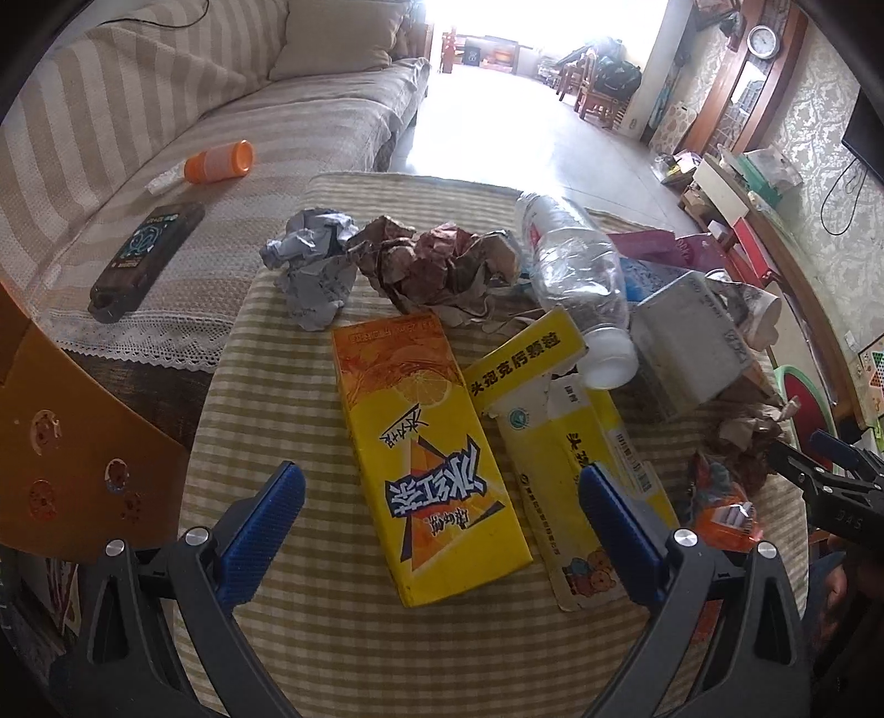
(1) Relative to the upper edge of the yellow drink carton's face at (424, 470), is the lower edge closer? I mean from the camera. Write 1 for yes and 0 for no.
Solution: 1
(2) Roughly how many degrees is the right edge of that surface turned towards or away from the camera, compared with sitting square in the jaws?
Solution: away by 7 degrees
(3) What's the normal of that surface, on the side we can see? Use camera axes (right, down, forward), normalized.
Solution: x=0.13, y=-0.54, z=-0.83
